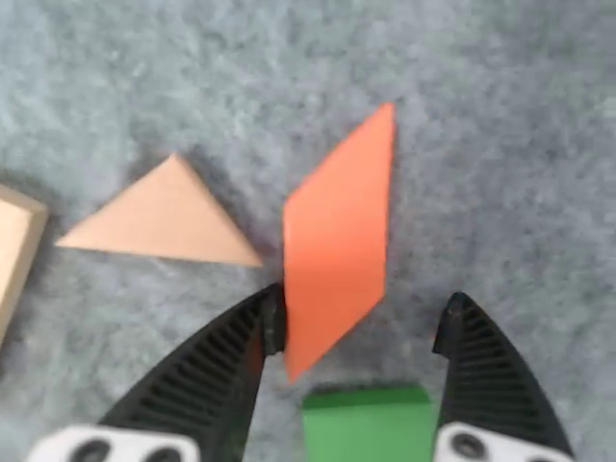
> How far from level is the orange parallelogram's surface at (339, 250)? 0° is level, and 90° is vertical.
5 degrees
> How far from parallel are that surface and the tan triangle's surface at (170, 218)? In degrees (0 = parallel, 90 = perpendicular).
7 degrees
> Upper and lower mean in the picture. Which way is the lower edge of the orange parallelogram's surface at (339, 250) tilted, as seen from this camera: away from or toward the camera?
away from the camera
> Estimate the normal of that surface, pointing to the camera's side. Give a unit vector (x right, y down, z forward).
(0.01, 0.24, -0.97)
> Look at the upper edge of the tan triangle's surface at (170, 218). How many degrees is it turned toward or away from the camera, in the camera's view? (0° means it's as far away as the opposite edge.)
11 degrees toward the camera
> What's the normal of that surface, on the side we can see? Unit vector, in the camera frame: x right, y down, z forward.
(0.12, 0.21, -0.97)
